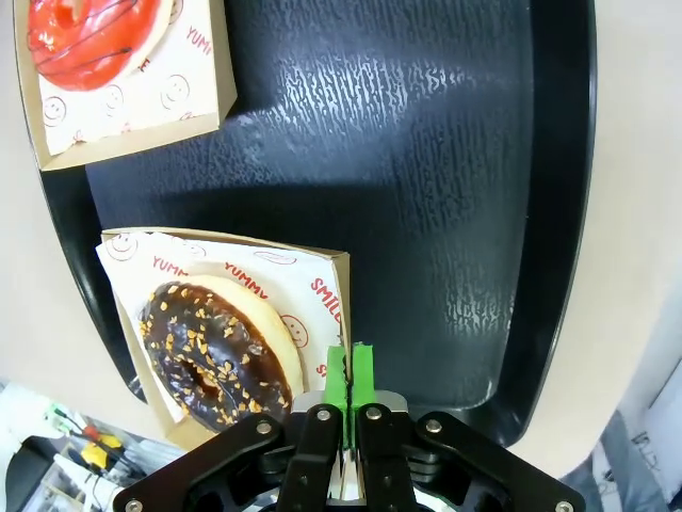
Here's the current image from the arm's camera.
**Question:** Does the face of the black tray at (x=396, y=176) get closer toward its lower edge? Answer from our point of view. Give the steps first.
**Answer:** Normal (right, down, forward): [-0.19, 0.47, -0.86]
Result: No.

